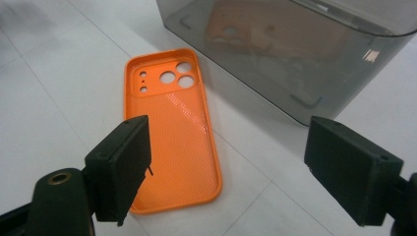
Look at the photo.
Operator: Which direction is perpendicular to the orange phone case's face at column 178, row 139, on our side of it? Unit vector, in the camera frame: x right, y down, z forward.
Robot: x=-0.07, y=-0.47, z=-0.88
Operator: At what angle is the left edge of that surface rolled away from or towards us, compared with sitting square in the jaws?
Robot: away by 4°
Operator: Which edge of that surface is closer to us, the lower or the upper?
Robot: lower
